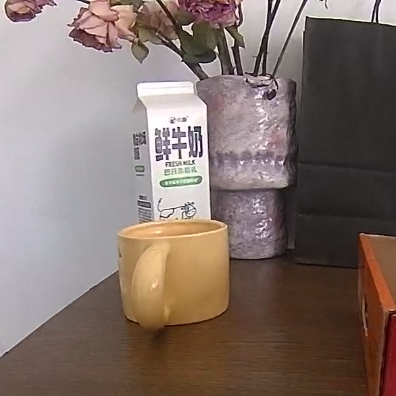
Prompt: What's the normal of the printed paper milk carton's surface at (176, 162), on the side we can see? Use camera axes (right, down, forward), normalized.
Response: [0.37, 0.06, -0.93]

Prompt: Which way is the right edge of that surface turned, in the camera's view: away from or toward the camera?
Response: away

